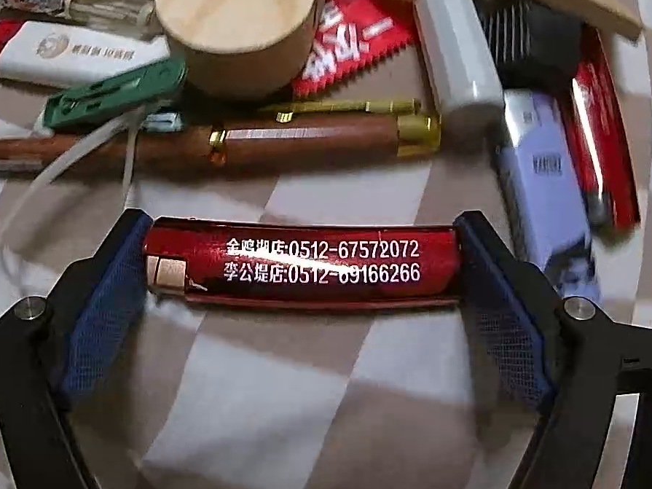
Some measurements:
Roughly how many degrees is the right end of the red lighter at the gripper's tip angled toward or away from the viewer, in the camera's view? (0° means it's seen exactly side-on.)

away by 2°

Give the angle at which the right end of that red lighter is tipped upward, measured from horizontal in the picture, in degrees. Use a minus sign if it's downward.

-1

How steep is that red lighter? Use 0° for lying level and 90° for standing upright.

1°

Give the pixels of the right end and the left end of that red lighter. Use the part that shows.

(462,265) and (143,260)

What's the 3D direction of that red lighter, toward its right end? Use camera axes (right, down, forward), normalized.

(1.00, 0.01, 0.07)

